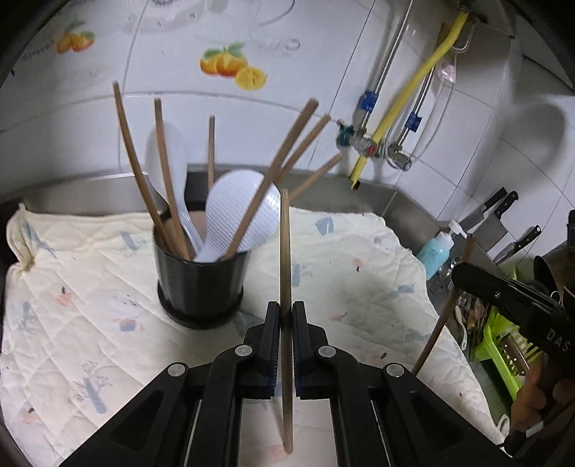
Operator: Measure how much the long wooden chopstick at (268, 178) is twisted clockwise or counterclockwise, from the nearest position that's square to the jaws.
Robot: Clockwise by 30 degrees
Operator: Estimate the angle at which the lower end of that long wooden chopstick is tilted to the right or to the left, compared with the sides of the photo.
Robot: To the left by 29 degrees
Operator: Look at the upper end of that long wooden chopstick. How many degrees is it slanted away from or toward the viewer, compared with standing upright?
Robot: Away from the viewer by 7 degrees
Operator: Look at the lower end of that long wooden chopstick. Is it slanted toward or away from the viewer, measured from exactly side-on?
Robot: Away from the viewer
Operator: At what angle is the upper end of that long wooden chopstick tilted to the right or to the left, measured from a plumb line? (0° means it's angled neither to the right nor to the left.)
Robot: To the right by 12 degrees
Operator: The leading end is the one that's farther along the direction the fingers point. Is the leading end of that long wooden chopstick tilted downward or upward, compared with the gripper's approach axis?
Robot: Downward
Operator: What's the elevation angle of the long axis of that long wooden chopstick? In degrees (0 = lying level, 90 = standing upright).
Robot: 76 degrees
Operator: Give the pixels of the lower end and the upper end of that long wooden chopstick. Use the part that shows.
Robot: (227, 260) and (315, 99)
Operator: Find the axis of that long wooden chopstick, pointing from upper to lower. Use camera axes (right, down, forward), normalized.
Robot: [-0.49, 0.76, 0.43]
